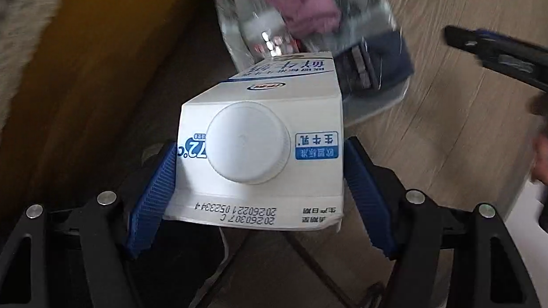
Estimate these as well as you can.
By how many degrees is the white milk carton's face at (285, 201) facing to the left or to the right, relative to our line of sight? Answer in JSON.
{"direction": "left", "degrees": 6}
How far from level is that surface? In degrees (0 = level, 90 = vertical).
25 degrees
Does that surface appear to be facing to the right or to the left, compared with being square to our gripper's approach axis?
left
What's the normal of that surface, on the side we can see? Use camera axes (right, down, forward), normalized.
[-0.15, -0.16, -0.97]
